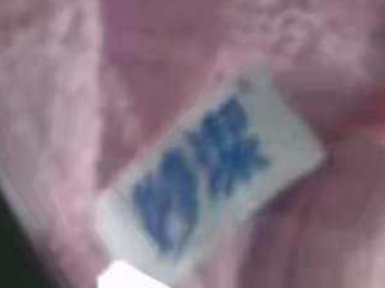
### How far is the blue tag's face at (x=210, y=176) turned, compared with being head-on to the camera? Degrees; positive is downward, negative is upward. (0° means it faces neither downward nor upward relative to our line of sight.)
13

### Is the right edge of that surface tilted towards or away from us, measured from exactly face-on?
away

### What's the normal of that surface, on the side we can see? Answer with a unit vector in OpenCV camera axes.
[0.41, 0.18, -0.90]

